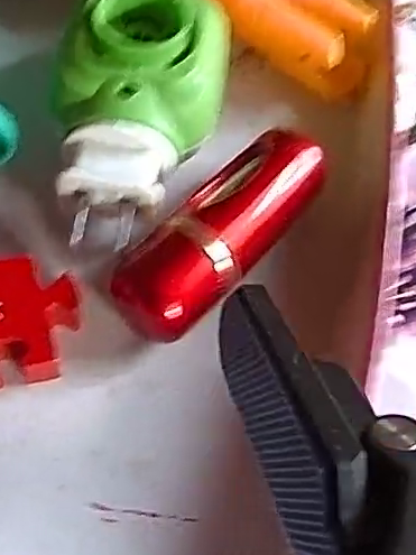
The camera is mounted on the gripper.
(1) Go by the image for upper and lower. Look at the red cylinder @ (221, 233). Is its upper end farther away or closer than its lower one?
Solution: farther away
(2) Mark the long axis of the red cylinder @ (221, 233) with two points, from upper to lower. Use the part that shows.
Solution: (310, 137) and (128, 325)
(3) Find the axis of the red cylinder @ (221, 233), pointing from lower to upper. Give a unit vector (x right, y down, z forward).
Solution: [0.63, -0.66, 0.41]
